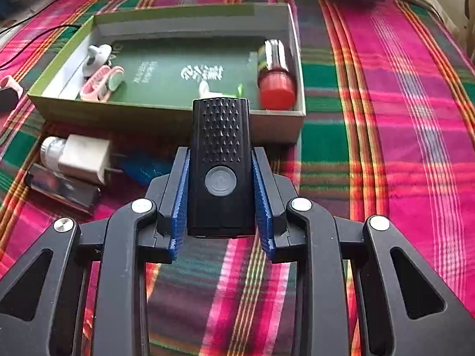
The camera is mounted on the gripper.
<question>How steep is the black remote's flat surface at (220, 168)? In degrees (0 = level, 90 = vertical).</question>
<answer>10 degrees</answer>
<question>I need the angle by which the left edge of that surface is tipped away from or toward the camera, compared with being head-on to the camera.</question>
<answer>4 degrees toward</answer>
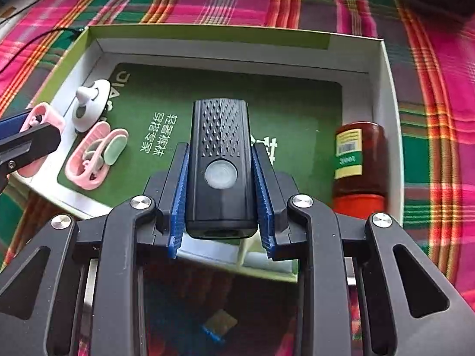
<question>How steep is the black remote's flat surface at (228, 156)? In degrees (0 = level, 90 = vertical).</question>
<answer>6 degrees</answer>
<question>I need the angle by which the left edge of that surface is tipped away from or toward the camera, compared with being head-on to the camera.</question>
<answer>2 degrees away</answer>
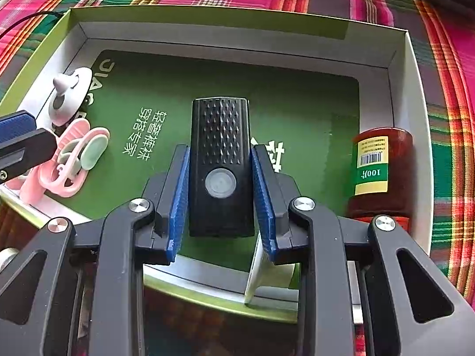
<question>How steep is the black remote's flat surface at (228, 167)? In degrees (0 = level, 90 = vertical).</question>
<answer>9 degrees</answer>
